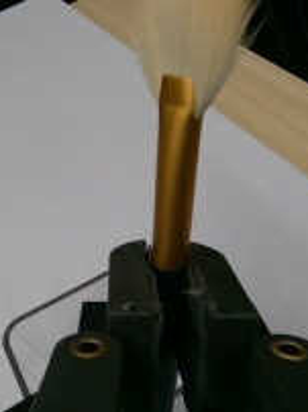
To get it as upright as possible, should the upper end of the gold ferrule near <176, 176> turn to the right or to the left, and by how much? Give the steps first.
Ends: upper <182, 76>; lower <170, 270>
Axis, lower to upper (right, down, forward): (0.04, -0.94, -0.34)
Up: (-0.09, -0.65, -0.75)
Result: turn it left by 8 degrees
